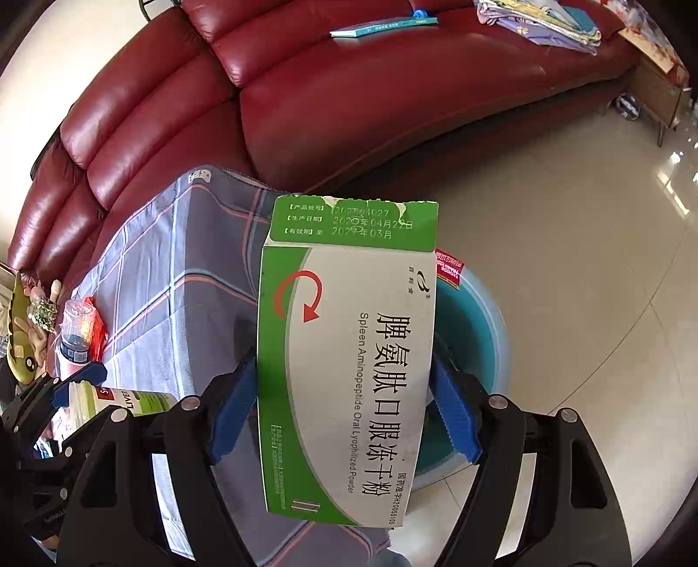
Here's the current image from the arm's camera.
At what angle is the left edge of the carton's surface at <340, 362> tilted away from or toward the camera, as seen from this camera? 5 degrees away
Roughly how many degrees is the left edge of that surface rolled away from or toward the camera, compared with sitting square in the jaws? 4 degrees away
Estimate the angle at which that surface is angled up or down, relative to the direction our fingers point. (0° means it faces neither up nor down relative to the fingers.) 21 degrees up
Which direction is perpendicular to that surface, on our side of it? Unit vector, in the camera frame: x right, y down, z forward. [-0.06, -0.10, -0.99]
